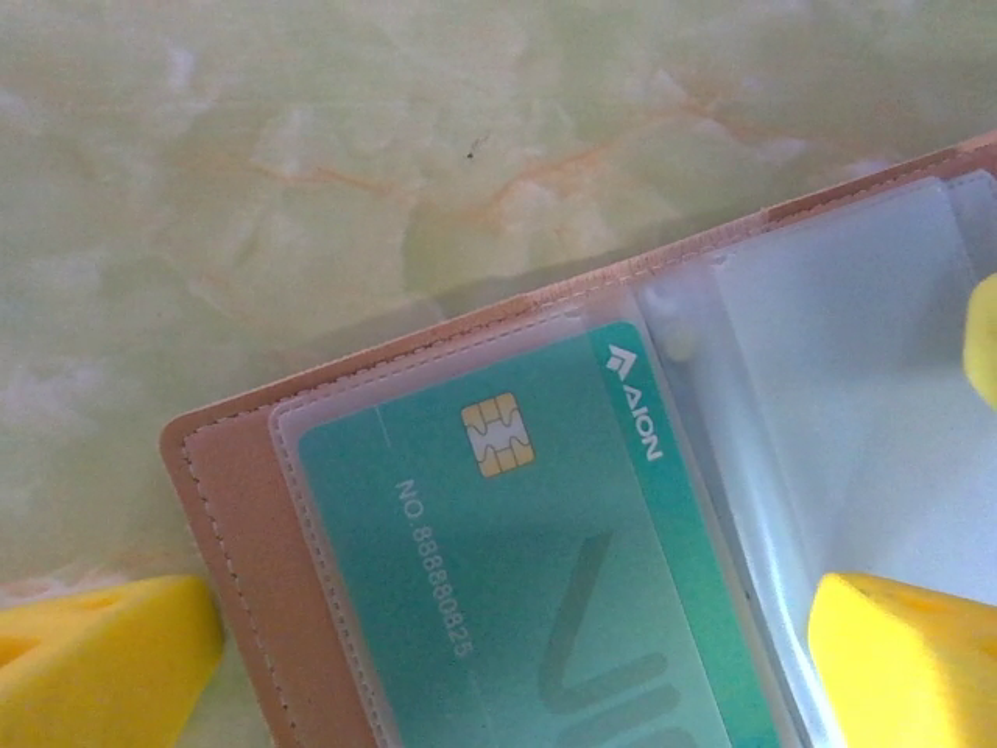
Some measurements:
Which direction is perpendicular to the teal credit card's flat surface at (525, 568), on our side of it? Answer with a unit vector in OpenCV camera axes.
x=0.14, y=-0.03, z=-0.99
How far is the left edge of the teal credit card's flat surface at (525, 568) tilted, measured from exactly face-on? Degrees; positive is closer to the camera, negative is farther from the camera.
11
